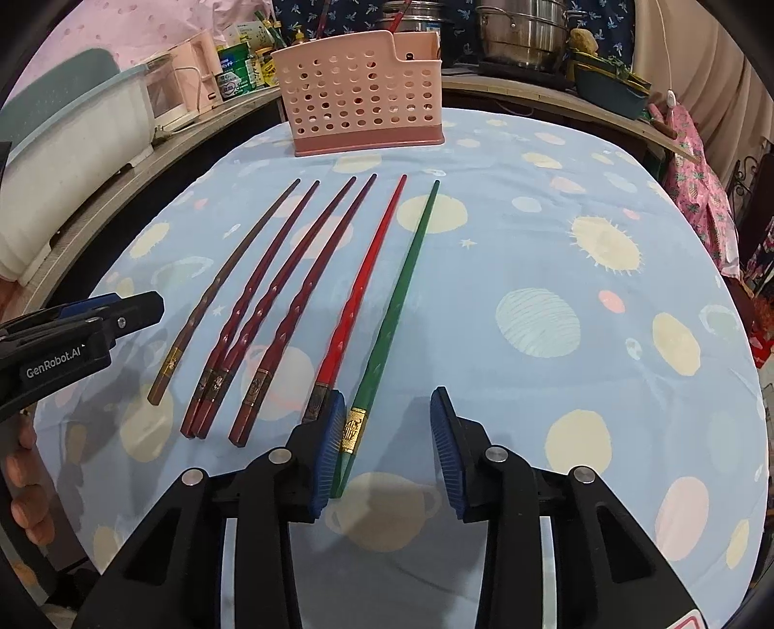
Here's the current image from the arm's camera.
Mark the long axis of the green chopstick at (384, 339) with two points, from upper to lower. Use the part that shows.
(437, 180) and (331, 497)
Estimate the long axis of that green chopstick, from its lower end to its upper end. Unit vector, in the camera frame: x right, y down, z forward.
(0.27, -0.78, 0.57)
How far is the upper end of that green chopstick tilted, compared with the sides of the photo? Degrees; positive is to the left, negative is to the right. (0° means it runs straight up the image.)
-19
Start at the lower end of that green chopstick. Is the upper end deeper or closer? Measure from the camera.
deeper
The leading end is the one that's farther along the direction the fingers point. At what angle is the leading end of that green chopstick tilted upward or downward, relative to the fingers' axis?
41° upward
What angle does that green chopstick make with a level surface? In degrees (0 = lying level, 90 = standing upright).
0°
